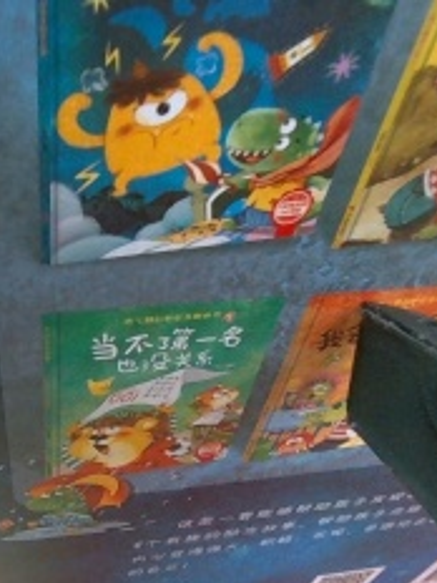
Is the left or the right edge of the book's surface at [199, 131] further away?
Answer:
right
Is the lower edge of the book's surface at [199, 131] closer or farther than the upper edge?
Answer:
farther
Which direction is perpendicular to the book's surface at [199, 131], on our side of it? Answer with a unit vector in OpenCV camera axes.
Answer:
x=0.35, y=0.57, z=-0.74
